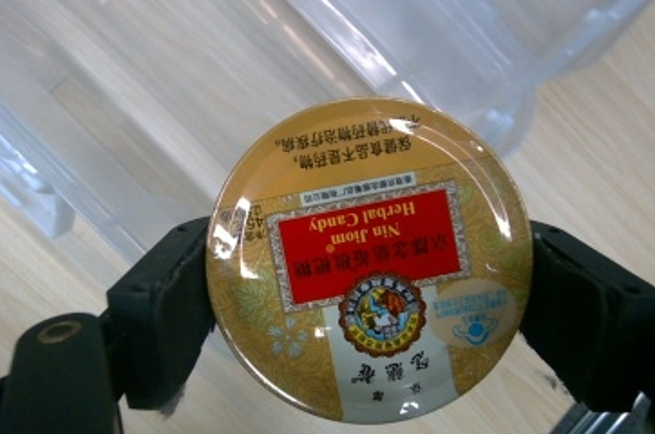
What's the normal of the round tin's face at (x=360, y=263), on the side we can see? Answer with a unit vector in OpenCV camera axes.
(0.03, 0.02, -1.00)
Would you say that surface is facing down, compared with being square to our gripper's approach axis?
No
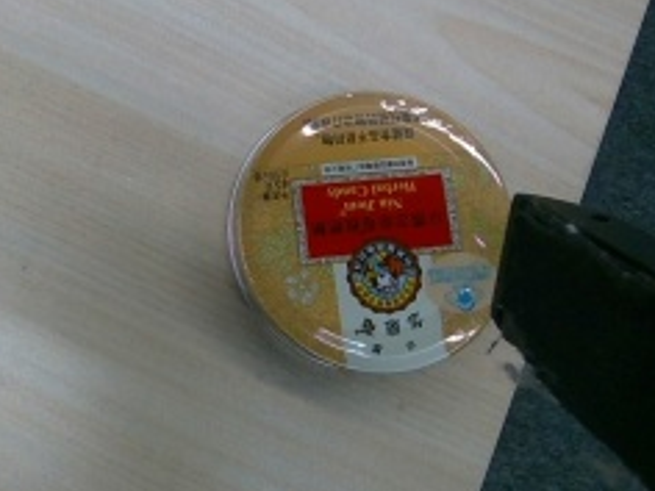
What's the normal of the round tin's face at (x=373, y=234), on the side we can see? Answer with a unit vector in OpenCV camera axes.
(0.30, -0.04, -0.95)
